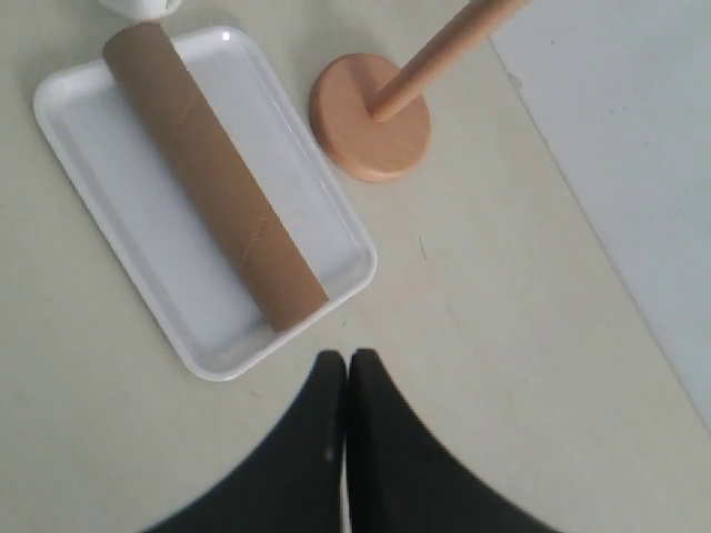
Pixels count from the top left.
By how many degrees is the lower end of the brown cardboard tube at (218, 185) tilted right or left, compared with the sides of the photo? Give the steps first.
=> Ends: lower (302, 320); upper (122, 31)
Result: right by 32°
